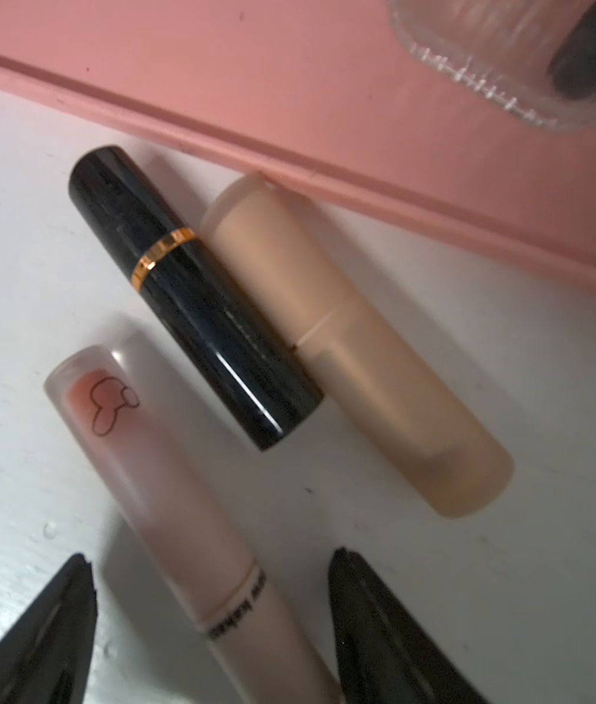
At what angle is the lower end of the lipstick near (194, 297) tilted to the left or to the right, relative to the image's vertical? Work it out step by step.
Ends: lower (295, 427); upper (84, 155)
Result: right by 38 degrees

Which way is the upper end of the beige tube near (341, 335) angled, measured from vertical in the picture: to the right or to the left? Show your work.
Ends: upper (223, 192); lower (482, 506)
Result: left

